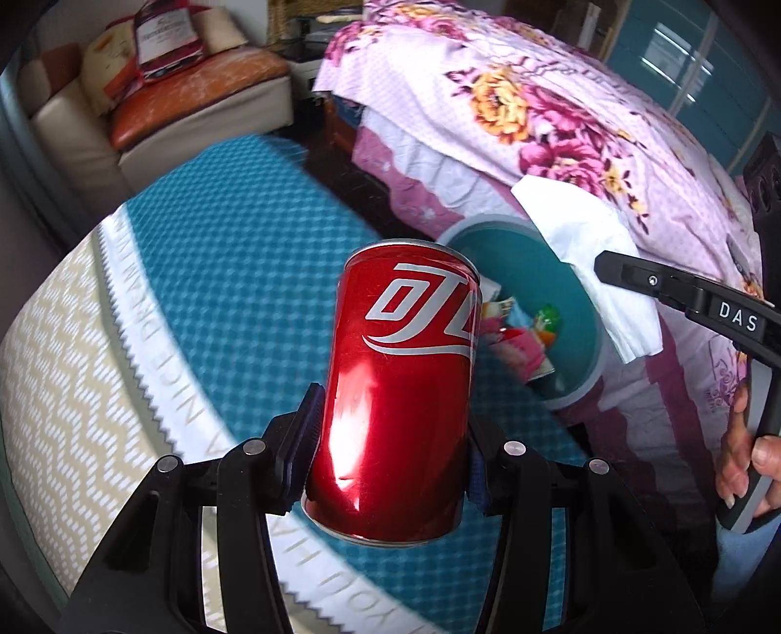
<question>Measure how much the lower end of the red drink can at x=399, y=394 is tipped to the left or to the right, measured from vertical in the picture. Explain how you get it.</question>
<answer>Ends: lower x=378, y=546; upper x=415, y=240
Result: to the left by 7 degrees</answer>
